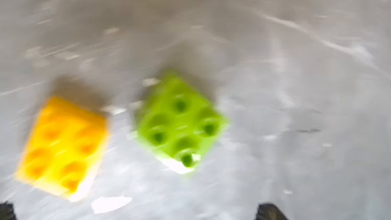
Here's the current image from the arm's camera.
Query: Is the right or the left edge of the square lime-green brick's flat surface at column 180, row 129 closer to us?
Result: Left
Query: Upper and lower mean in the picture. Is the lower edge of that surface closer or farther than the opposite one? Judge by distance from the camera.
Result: Farther
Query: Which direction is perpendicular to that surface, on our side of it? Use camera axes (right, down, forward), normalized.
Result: [0.20, 0.22, -0.96]
